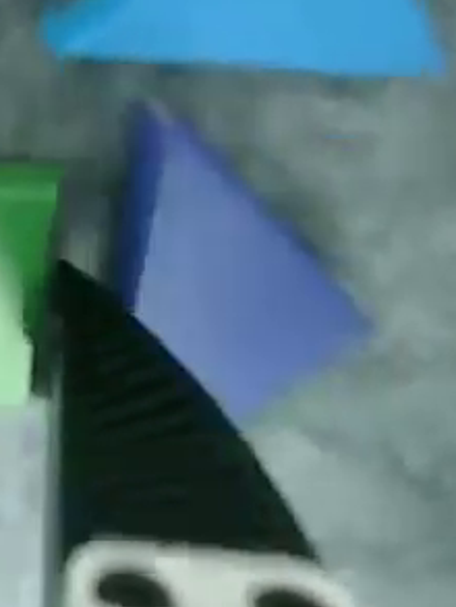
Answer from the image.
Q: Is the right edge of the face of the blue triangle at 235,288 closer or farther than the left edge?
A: farther
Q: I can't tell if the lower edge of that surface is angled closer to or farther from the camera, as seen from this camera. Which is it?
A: farther
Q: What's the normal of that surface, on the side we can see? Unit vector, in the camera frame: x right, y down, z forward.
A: [0.40, 0.57, -0.72]
